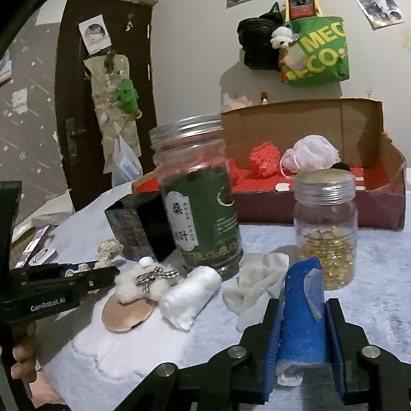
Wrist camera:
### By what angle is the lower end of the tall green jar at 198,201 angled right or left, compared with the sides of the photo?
13 degrees right

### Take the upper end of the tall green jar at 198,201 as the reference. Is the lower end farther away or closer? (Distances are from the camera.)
Farther away

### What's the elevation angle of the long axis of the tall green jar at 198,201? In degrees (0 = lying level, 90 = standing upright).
86 degrees

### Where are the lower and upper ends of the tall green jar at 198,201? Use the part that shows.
220,282 and 184,119

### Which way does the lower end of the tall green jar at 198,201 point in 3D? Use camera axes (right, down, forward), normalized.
(0.23, 0.95, 0.23)

